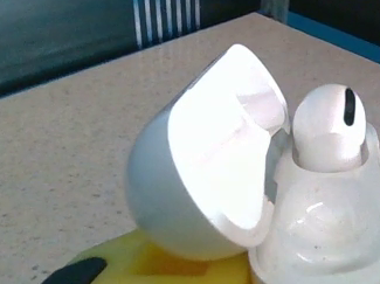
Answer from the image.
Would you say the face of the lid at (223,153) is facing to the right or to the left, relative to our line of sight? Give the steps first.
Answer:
Normal (right, down, forward): (0.77, -0.46, -0.44)
Result: right
